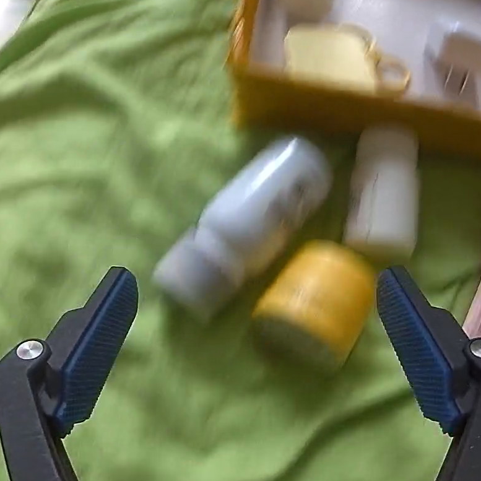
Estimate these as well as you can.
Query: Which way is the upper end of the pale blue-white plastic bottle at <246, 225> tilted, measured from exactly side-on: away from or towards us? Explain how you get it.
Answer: Ends: upper <315, 145>; lower <175, 303>
Axis, lower to upper (right, down, forward): (0.64, -0.74, 0.21)
Result: Away.
